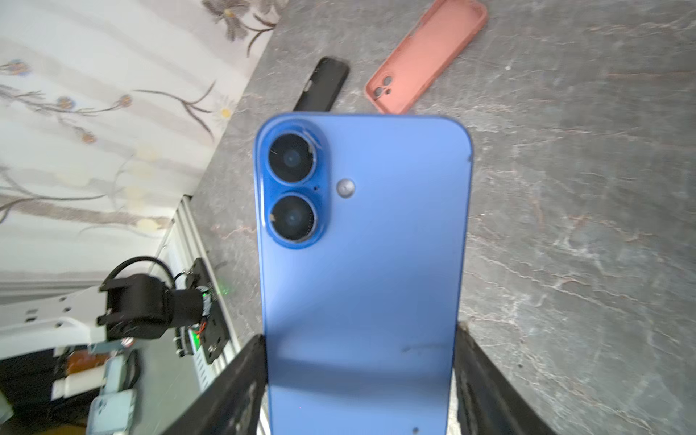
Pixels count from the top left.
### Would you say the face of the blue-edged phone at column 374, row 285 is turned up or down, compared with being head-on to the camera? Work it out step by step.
Normal (right, down, forward): [-0.06, 0.19, -0.98]
Result: Down

